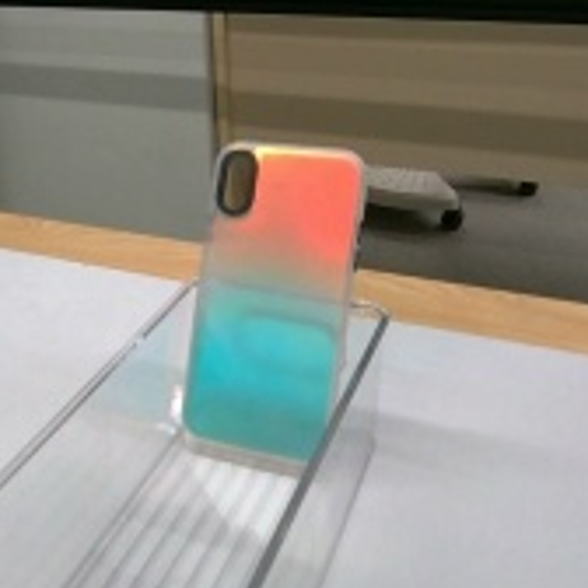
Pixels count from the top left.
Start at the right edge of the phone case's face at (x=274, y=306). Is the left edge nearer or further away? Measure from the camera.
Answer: Further away.
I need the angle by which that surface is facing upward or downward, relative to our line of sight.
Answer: 3° down.
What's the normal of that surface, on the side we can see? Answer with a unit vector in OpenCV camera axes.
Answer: (-0.27, 0.03, -0.96)
